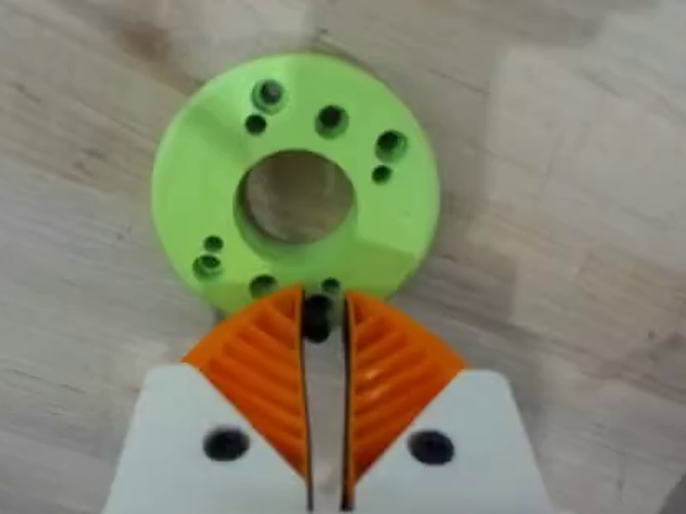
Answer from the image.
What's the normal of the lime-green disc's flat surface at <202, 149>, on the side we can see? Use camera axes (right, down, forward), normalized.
(0.06, 0.40, -0.92)

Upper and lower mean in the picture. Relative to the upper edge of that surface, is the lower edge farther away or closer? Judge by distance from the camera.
farther away

